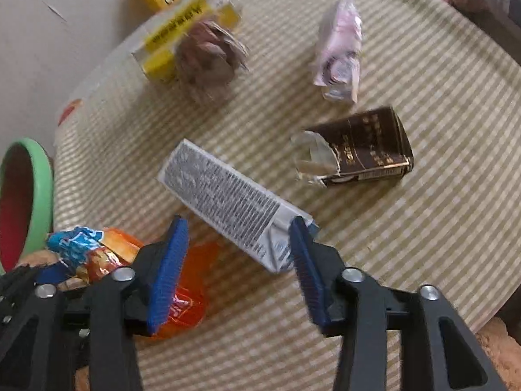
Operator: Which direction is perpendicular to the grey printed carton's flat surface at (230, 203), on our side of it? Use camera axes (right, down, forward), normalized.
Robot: (-0.34, -0.18, -0.92)
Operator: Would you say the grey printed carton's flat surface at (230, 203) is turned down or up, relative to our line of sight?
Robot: Up
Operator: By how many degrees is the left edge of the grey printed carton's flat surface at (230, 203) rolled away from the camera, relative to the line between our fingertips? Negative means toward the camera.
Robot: 24
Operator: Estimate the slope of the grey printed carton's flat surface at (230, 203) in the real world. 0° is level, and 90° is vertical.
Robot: 3 degrees
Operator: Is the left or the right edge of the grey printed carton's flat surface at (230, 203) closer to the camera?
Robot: The right edge
